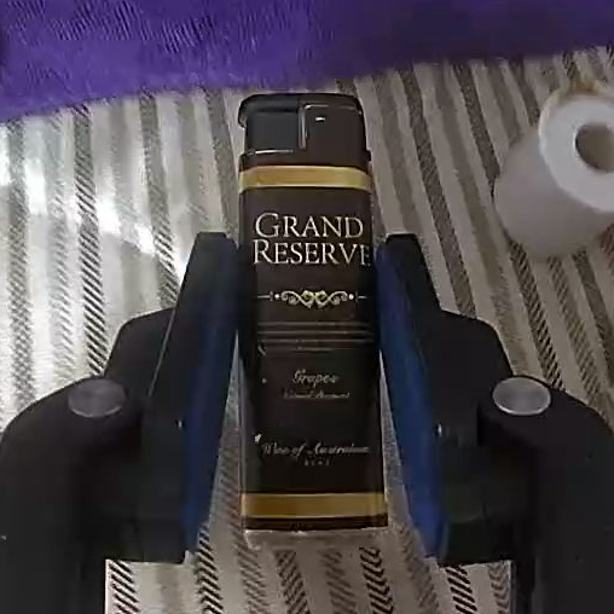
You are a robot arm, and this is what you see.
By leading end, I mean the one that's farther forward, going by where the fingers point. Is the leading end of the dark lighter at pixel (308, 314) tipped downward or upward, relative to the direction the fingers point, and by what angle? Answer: Up by 46°.
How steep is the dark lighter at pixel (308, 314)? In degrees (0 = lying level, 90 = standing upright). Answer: 4°.
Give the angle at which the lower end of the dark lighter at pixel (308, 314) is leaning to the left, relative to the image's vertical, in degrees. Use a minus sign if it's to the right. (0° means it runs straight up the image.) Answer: -3
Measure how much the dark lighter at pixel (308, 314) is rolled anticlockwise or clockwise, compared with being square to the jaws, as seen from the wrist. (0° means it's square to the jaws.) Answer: Anticlockwise by 4°.
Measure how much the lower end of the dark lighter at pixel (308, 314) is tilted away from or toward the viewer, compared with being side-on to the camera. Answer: Toward by 11°.
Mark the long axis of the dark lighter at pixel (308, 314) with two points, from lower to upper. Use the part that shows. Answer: (321, 535) and (295, 92)
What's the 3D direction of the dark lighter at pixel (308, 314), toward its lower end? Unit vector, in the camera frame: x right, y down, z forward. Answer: [0.06, 0.98, -0.18]
